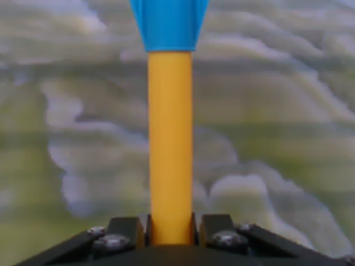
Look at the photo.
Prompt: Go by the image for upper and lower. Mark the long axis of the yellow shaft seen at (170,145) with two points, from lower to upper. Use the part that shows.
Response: (172,243) and (169,52)

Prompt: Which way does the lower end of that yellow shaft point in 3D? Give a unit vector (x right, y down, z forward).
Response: [0.02, 1.00, 0.07]

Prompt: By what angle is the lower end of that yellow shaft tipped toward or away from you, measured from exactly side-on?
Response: 5 degrees away.

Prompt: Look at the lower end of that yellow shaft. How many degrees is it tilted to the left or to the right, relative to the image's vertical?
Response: 1 degree right.

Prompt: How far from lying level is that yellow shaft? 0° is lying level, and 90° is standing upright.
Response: 13 degrees.

